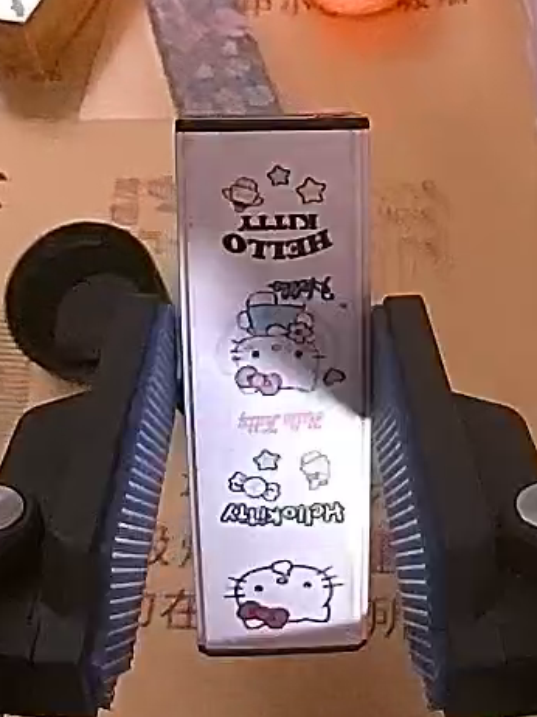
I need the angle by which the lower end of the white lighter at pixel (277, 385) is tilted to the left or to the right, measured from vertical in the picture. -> 1 degree to the right
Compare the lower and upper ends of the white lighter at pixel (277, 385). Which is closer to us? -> the upper end
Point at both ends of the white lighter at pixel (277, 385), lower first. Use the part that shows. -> (279, 652) and (274, 116)
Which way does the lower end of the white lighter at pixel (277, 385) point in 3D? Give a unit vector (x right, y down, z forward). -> (0.01, 0.99, 0.15)
